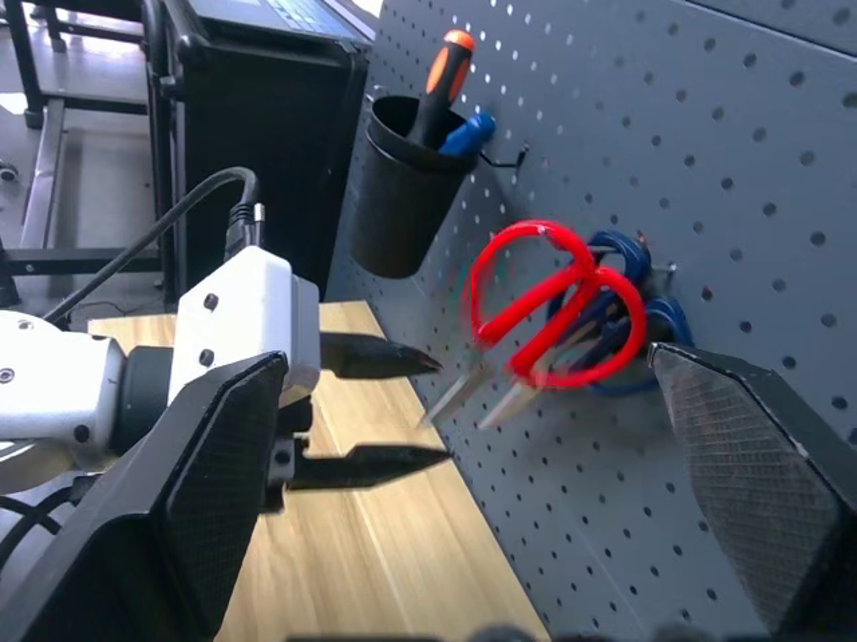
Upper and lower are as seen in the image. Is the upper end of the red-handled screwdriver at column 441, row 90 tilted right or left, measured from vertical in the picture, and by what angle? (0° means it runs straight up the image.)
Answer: 19 degrees right
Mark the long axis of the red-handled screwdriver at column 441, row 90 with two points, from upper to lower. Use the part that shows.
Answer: column 462, row 30 and column 422, row 145
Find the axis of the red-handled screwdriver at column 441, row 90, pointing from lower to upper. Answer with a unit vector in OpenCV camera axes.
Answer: (0.34, -0.80, -0.50)
